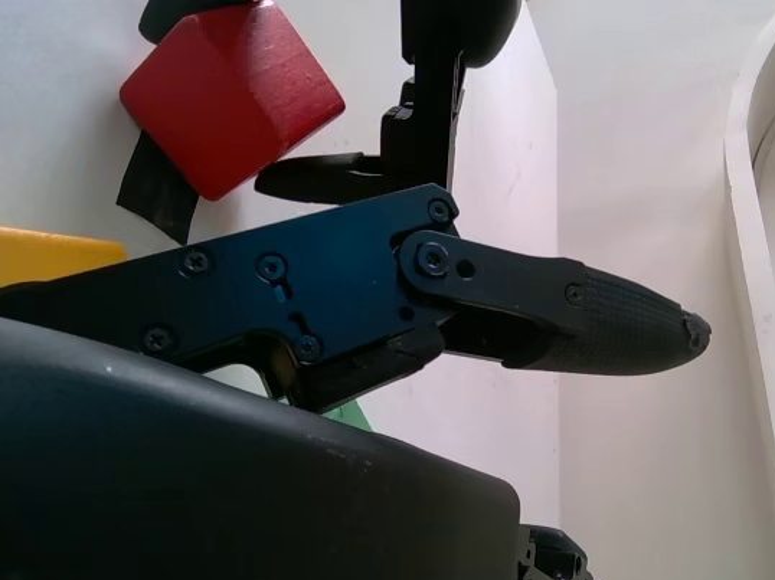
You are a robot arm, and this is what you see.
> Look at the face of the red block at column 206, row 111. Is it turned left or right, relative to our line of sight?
left
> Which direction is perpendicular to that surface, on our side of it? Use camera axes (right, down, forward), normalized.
x=-0.26, y=0.60, z=-0.76
